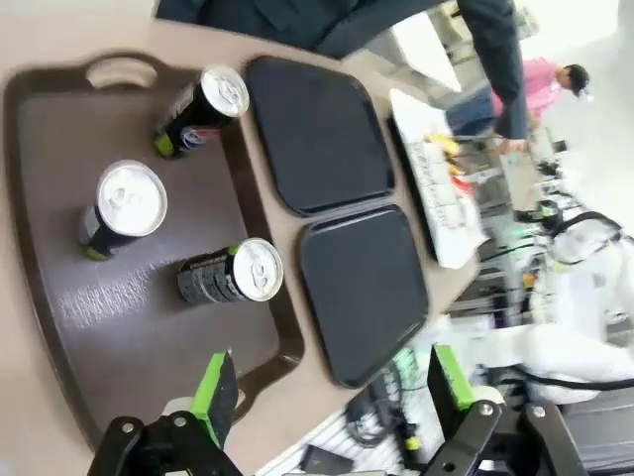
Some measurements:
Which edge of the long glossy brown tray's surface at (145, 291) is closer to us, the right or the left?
the left edge
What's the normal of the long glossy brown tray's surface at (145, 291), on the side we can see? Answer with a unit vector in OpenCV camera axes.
x=0.71, y=-0.18, z=-0.68
